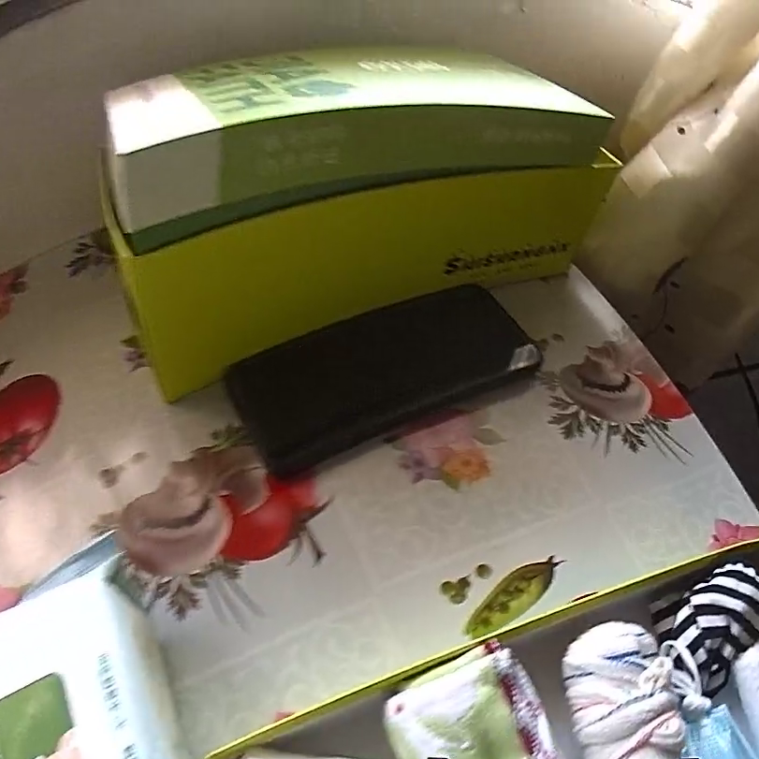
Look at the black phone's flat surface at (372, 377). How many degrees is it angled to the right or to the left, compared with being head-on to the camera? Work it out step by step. Normal (right, down, forward): [0.07, -0.64, -0.77]
Result: 4° right
